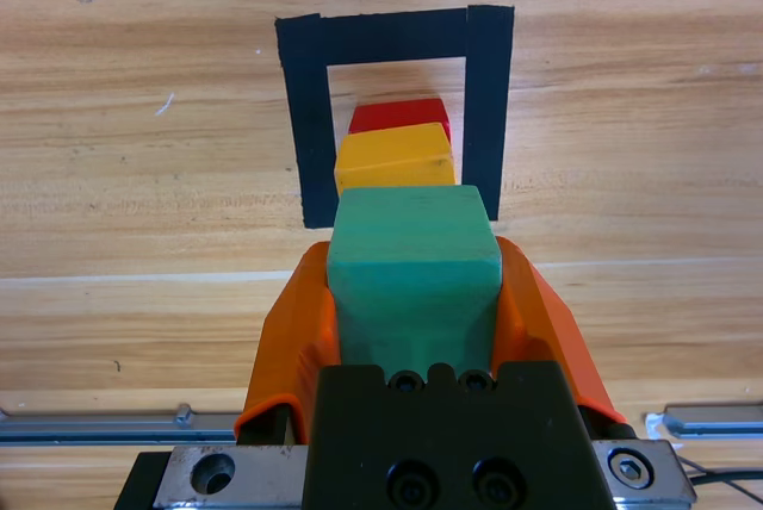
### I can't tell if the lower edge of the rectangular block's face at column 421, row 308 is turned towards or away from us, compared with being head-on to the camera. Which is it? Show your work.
Normal (right, down, forward): x=-0.05, y=0.53, z=-0.84
Result: Away.

